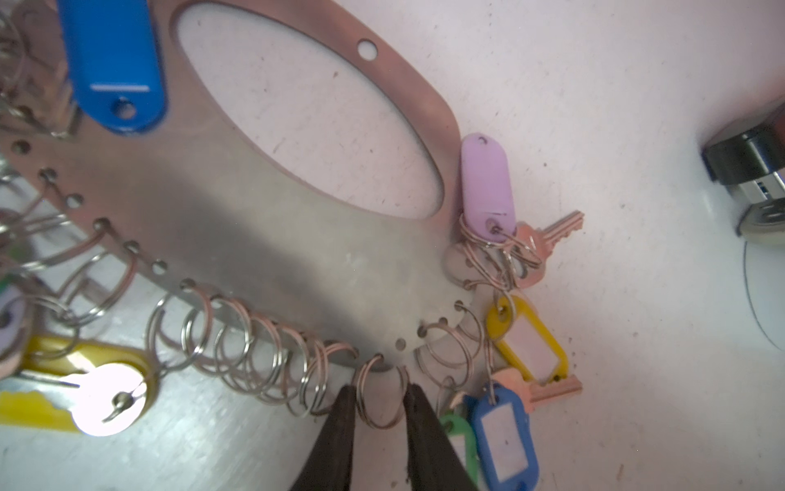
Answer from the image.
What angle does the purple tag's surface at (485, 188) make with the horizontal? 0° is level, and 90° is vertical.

9 degrees

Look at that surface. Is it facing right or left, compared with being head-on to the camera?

Right

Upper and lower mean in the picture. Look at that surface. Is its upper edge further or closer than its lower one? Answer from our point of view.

Further

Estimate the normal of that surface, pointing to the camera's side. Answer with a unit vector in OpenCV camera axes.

[0.20, -0.19, -0.96]

